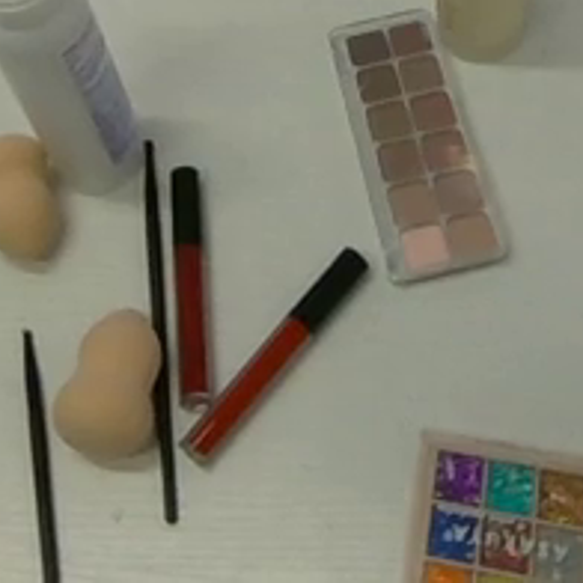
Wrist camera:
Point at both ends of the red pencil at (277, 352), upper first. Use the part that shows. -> (359, 255) and (191, 456)
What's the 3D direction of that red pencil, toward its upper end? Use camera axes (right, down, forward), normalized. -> x=0.66, y=-0.73, z=0.20
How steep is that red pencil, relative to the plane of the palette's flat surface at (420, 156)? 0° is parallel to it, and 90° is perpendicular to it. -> 0 degrees
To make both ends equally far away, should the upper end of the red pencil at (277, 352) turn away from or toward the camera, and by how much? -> turn it 9 degrees toward the camera
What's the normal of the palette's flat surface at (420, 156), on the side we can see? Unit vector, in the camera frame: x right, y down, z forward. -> x=-0.12, y=-0.37, z=-0.92
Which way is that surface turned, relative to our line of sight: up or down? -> up
